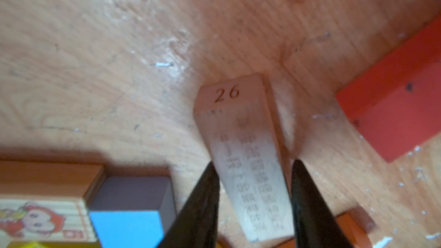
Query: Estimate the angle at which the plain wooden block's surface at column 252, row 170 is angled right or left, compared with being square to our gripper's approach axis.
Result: 2 degrees left.
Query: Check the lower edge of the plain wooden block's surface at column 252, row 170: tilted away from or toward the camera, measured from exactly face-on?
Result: Away.
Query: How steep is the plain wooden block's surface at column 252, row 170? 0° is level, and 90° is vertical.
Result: 5 degrees.
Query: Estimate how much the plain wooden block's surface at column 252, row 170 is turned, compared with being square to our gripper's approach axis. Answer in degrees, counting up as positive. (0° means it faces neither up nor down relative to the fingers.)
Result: 5
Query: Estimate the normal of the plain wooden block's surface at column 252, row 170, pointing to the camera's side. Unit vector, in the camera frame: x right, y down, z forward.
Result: [-0.16, 0.64, -0.75]
